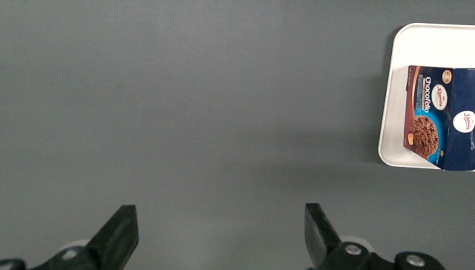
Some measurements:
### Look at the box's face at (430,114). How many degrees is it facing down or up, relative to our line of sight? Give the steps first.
Normal (right, down, forward): x=-1.00, y=-0.04, z=0.09
Result: up by 4 deg

